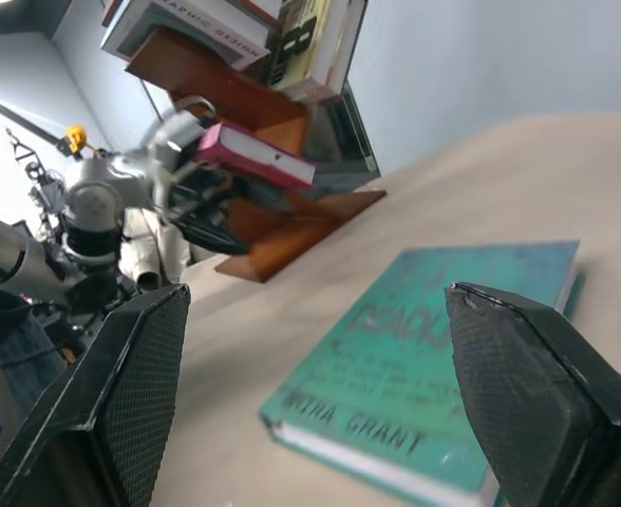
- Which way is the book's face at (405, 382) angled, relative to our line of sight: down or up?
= Up.
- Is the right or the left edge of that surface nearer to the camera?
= Right.
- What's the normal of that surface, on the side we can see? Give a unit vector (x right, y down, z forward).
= (-0.41, -0.85, -0.33)
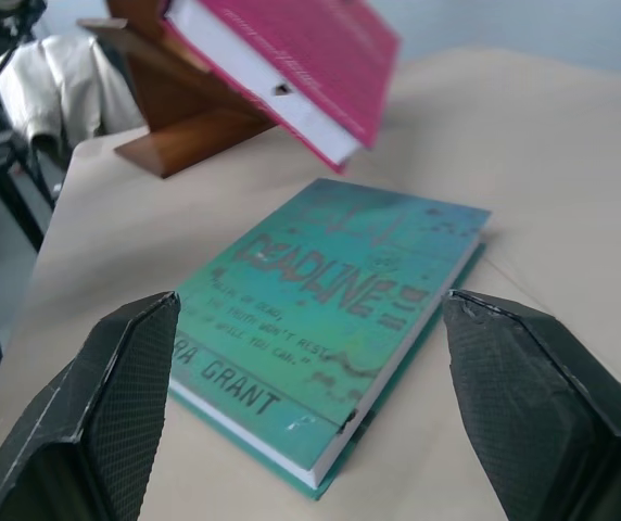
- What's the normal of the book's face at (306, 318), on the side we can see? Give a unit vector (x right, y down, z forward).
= (-0.15, -0.79, -0.60)
